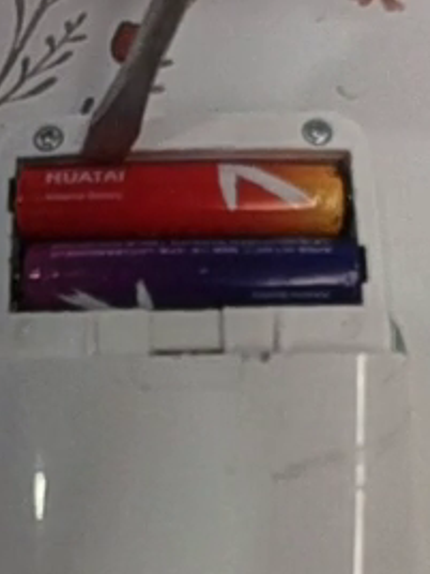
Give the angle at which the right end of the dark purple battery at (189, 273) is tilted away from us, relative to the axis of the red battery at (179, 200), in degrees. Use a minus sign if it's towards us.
0
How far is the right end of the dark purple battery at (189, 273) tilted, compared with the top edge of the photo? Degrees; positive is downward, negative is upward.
-1
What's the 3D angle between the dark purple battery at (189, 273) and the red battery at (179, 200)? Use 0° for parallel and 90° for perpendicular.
1 deg
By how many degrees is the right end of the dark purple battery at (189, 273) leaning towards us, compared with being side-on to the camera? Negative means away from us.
0
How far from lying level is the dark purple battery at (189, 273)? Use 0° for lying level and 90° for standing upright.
1 deg
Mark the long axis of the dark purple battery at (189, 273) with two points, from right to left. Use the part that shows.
(362, 272) and (17, 279)
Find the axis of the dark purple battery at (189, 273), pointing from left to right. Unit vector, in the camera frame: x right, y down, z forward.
[1.00, -0.02, 0.03]
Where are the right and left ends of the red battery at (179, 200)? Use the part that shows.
(345, 202) and (13, 204)
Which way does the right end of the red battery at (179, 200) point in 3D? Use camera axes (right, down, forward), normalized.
[1.00, 0.00, 0.03]
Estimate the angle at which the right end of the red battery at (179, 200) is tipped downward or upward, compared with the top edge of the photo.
0 deg
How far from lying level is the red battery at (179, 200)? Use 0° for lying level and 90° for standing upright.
1 deg
